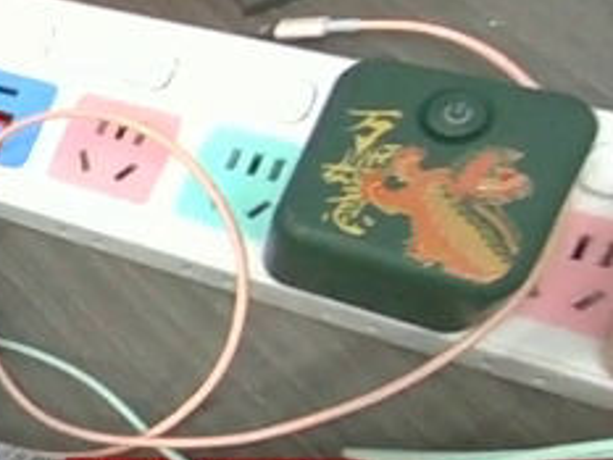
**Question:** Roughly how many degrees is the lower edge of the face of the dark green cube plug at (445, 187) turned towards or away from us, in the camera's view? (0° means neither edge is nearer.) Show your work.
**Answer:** Normal (right, down, forward): x=0.06, y=-0.27, z=-0.96
Result: 17 degrees towards us

